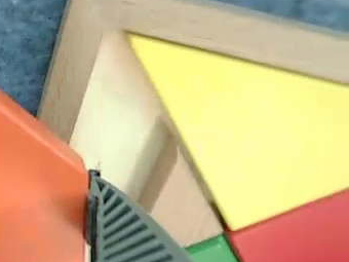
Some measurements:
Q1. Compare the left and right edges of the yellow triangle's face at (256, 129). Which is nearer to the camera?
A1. the left edge

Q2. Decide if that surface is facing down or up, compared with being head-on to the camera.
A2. down

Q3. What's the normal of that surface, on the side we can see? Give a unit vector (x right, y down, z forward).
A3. (0.22, 0.49, -0.84)

